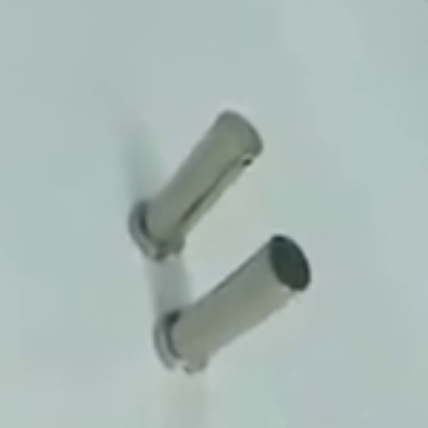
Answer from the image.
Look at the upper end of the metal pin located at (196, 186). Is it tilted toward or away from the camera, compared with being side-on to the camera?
Toward.
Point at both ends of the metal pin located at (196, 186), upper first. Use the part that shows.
(248, 122) and (140, 248)
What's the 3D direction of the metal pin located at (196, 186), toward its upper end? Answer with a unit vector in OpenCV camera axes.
x=0.57, y=-0.55, z=-0.61
